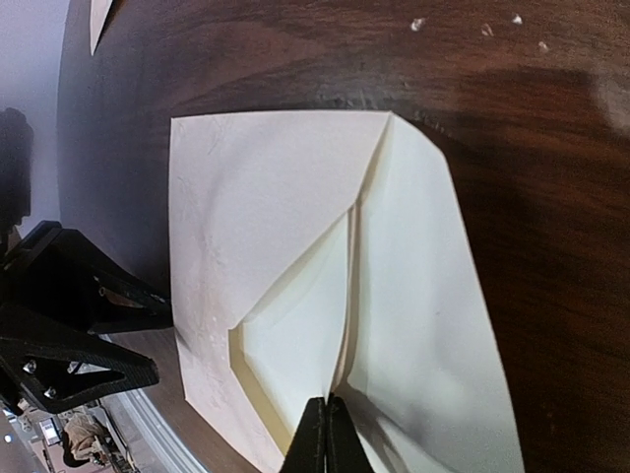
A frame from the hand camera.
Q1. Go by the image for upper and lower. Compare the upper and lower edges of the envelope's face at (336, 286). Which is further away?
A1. lower

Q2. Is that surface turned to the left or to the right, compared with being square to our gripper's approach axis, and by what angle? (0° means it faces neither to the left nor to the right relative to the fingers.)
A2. left by 41 degrees

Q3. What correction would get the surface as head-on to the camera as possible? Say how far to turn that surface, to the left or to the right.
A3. turn it right by 40 degrees

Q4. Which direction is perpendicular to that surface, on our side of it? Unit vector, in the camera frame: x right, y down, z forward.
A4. (-0.66, 0.16, -0.73)

